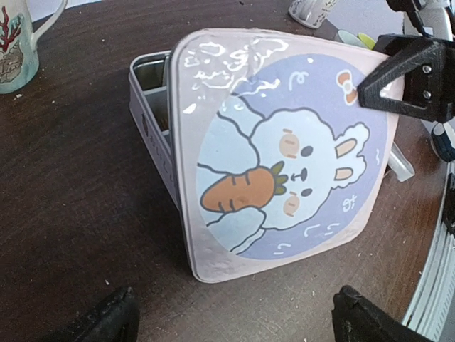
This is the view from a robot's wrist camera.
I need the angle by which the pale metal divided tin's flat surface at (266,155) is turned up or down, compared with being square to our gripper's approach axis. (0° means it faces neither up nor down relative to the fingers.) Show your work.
Normal (right, down, forward): (0.28, 0.40, -0.87)
Fingers: (0.03, -0.38, 0.92)
Result: Down by 2°.

